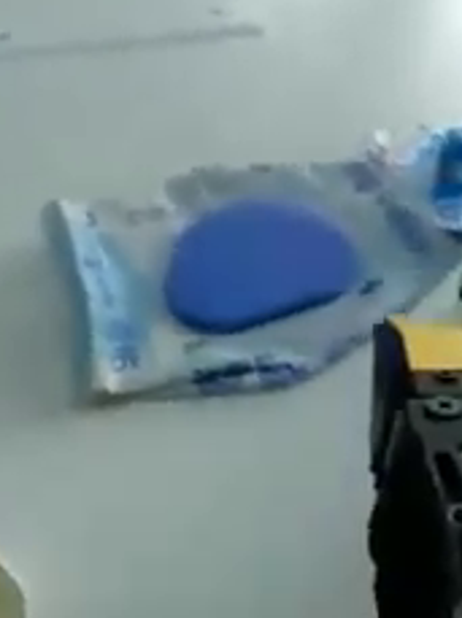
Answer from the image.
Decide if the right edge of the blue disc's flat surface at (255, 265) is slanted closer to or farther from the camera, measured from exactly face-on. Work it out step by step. Normal (right, down, forward): x=0.26, y=-0.50, z=-0.83
Result: Farther
